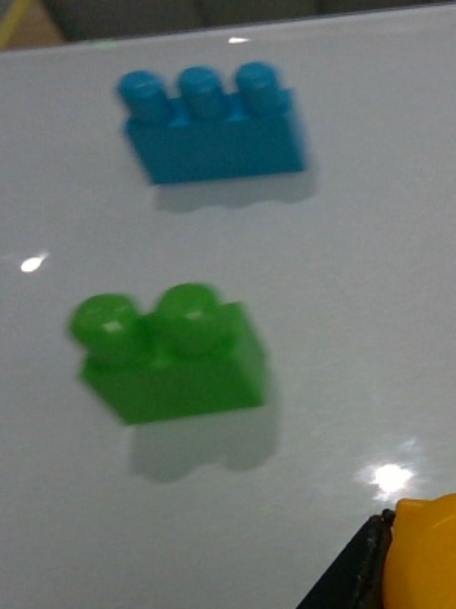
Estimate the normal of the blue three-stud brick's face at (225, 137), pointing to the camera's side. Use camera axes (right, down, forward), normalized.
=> (-0.14, 0.69, -0.71)
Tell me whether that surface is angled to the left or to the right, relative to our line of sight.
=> to the left
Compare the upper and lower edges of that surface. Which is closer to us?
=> the upper edge
